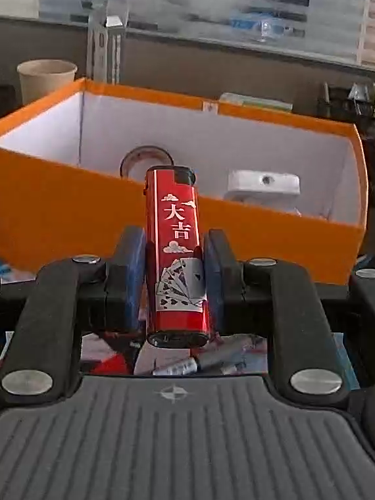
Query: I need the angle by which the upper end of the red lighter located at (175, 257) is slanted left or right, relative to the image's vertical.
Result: left by 4 degrees
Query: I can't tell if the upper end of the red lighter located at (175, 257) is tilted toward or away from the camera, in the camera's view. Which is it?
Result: away from the camera
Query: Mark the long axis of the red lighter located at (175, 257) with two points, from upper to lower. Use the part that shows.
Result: (169, 165) and (181, 348)
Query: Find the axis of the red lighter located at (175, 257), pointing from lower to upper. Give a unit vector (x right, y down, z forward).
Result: [-0.07, -0.85, 0.52]
